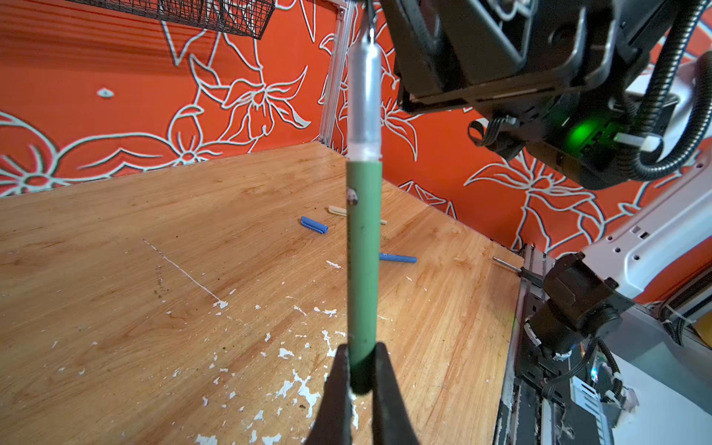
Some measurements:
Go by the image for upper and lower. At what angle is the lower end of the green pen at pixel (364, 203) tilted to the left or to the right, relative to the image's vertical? to the left by 1°
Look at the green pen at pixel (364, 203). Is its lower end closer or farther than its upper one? farther
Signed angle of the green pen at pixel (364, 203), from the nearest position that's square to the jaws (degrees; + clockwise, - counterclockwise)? 1
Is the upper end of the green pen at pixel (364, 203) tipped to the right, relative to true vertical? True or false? false
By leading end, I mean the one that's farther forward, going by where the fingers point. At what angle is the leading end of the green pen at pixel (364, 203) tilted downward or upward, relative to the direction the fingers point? upward by 71°
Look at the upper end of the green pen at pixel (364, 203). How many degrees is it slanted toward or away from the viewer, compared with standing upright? away from the viewer by 24°
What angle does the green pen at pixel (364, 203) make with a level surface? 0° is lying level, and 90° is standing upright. 62°
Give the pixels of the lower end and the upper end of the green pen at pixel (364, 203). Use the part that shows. (362, 394) and (367, 1)
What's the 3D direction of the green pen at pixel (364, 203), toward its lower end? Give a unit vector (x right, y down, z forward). [-0.01, 0.99, 0.17]
